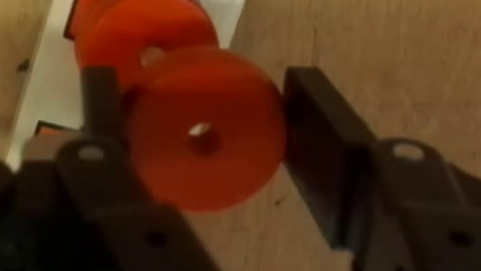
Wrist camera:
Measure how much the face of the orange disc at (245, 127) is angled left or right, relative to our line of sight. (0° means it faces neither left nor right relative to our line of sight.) 15° right
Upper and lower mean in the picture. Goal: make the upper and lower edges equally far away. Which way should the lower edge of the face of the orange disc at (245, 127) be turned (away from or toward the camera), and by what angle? Turn it 16° toward the camera
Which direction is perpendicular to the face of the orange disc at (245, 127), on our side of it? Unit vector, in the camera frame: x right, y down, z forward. x=0.24, y=0.28, z=-0.93
